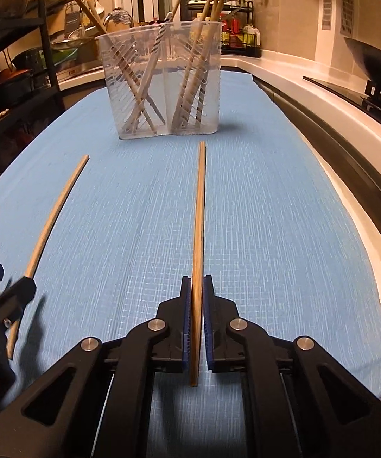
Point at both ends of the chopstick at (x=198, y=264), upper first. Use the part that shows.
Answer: (x=201, y=141) and (x=193, y=386)
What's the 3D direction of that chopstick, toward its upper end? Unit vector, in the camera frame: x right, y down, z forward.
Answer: [0.05, -0.75, 0.66]
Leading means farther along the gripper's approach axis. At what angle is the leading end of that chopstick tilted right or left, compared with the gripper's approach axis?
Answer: 3 degrees right.
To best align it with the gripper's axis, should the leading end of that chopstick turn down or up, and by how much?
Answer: Turn it 34 degrees down.
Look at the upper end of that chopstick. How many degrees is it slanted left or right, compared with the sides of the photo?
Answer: 2 degrees right.
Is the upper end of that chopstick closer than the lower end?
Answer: No.
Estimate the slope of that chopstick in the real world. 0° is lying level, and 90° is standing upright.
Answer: 1 degree.
